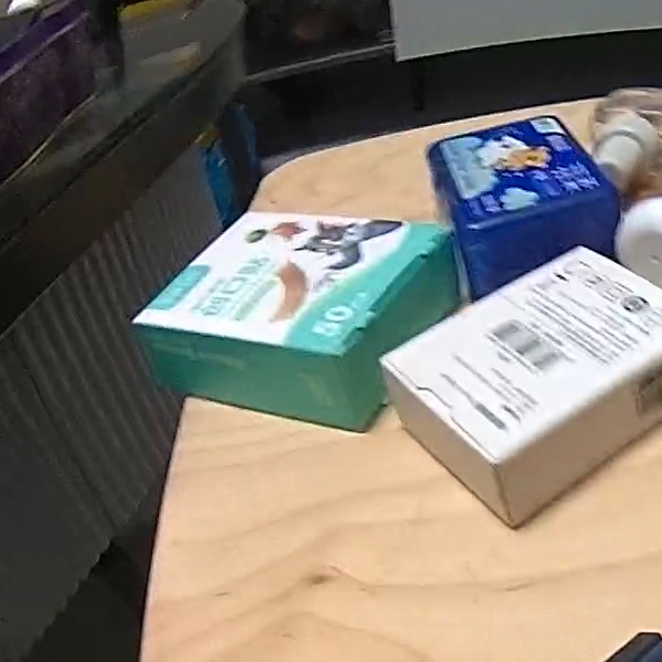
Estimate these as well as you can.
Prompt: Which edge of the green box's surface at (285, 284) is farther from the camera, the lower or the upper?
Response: upper

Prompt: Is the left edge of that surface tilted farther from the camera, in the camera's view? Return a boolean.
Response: true

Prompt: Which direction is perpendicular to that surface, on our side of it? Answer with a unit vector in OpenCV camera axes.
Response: (-0.28, -0.79, -0.54)

